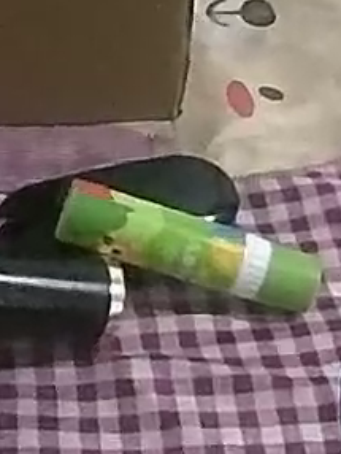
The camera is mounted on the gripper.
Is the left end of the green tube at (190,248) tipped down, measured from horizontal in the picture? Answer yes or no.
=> No.
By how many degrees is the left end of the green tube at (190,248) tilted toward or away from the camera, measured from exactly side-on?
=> Toward by 11°.
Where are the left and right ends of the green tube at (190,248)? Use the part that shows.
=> (63,204) and (317,291)
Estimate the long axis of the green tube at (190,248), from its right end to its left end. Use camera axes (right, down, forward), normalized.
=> [-0.93, -0.32, -0.16]
